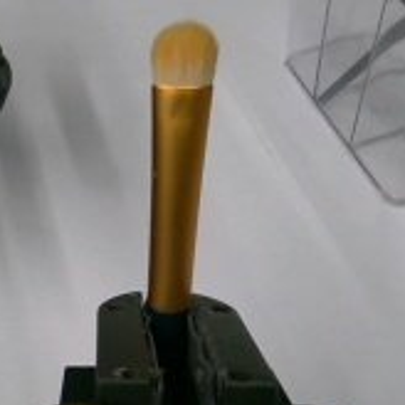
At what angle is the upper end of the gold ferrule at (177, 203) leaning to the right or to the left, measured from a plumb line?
to the right by 11 degrees
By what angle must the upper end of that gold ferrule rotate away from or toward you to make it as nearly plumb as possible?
turn it toward me by 21 degrees
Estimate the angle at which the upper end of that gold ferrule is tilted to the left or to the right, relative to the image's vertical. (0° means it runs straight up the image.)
to the right by 4 degrees
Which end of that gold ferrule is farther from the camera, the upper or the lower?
the lower end
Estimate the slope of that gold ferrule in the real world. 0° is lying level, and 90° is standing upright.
67 degrees
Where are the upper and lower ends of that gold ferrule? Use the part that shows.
(185, 87) and (169, 312)
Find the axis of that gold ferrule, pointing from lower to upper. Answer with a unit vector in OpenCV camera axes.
[0.08, -0.88, -0.46]
